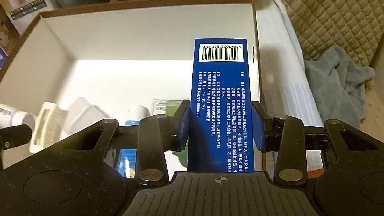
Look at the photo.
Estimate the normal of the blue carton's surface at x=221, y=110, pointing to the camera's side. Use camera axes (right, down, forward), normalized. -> (-0.10, -0.39, -0.92)
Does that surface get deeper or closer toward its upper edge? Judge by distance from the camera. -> Deeper.
